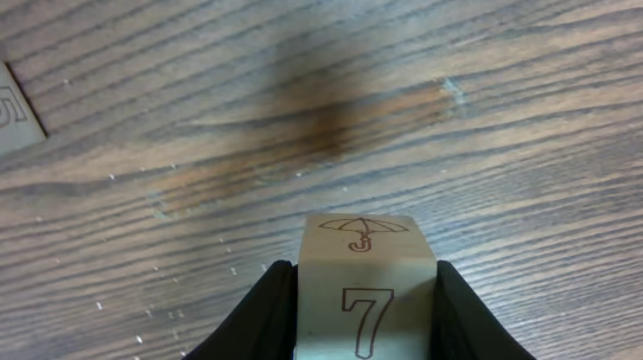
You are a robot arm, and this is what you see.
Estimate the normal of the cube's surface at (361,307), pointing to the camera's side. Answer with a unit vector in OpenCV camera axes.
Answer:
(-0.02, 0.17, -0.99)
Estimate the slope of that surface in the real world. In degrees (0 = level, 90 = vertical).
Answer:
9 deg
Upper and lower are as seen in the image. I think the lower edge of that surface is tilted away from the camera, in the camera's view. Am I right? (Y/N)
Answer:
Y
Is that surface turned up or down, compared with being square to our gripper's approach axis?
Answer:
up
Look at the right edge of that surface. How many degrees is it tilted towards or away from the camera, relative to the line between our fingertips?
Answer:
3 deg away from the camera
